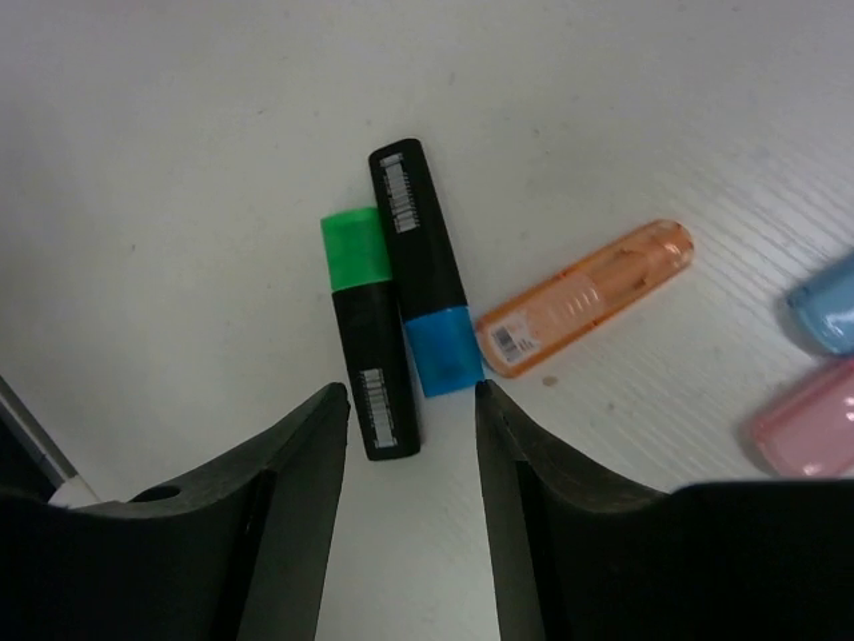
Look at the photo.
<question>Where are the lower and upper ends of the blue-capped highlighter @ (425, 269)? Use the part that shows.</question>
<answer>(455, 390) and (393, 142)</answer>
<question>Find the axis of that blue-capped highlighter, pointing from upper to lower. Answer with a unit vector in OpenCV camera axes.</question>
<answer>[0.24, 0.96, -0.16]</answer>
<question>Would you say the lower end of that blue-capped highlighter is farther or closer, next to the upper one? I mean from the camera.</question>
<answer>Closer.</answer>
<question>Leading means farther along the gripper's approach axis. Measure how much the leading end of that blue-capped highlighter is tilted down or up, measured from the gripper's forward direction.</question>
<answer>Up by 31°.</answer>
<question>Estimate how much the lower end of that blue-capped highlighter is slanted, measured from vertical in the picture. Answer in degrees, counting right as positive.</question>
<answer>14</answer>
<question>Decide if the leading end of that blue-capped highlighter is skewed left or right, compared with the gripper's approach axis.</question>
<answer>Left.</answer>
